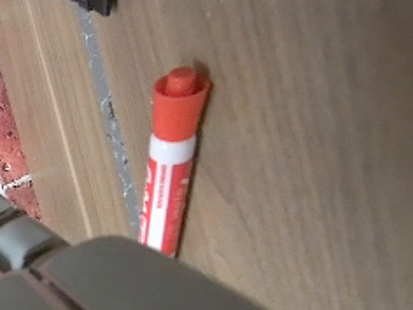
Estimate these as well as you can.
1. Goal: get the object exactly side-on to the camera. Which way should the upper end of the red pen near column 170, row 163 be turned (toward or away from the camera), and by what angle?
turn it away from the camera by 41°
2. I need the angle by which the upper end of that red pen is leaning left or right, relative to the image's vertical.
right by 8°
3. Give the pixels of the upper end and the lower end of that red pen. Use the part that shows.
column 184, row 67 and column 156, row 253
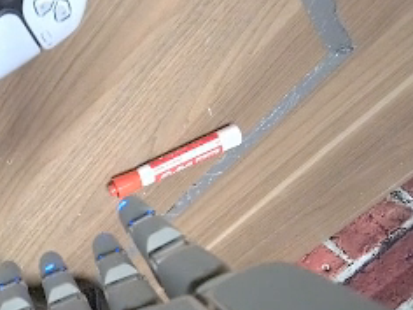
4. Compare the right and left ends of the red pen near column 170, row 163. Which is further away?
right
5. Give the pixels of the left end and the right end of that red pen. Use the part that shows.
column 109, row 192 and column 240, row 130
